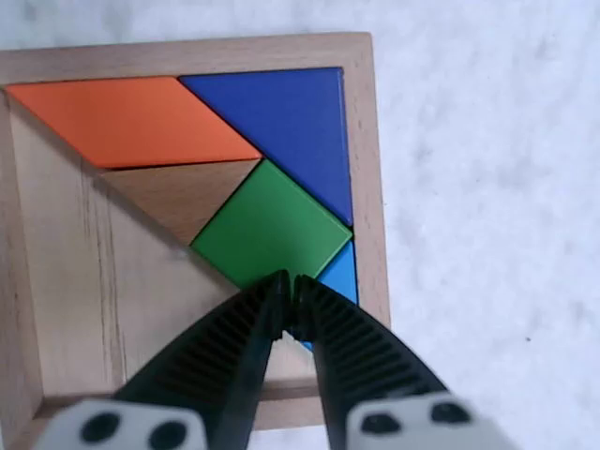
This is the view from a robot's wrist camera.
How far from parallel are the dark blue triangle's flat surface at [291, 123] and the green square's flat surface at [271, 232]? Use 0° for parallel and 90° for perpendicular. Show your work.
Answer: Normal (right, down, forward): x=0.09, y=0.03, z=-1.00
Other normal: x=0.06, y=0.05, z=-1.00
Result: 2 degrees.
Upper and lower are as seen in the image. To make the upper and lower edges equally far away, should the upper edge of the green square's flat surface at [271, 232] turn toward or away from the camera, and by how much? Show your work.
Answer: Normal (right, down, forward): x=0.06, y=0.05, z=-1.00
Result: Turn it away from the camera by 4 degrees.
